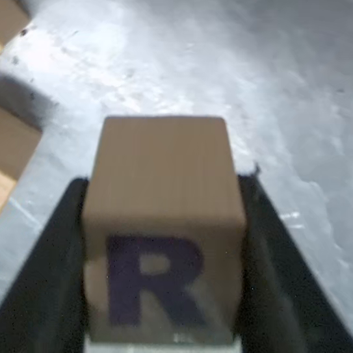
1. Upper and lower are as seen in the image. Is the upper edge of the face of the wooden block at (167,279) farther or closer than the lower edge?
Closer
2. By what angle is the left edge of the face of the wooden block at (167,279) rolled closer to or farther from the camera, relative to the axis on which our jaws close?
0°
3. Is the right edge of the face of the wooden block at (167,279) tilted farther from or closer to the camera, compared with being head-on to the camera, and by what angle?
1° farther
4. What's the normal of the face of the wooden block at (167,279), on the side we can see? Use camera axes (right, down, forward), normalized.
x=0.04, y=0.47, z=-0.88
